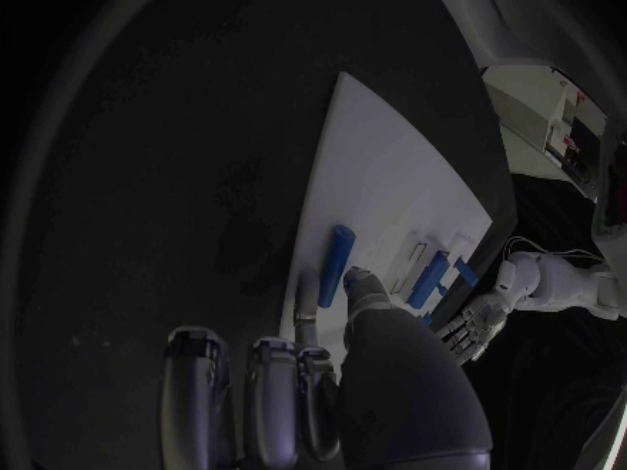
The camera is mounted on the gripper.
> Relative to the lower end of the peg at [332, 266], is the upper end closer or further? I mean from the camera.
Closer.
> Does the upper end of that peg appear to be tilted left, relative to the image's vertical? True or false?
False.
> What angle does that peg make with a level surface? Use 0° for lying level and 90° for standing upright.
4 degrees.
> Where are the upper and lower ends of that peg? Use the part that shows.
[345, 226] and [319, 306]
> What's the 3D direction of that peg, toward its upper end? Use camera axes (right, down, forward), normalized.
[0.24, -0.83, -0.51]
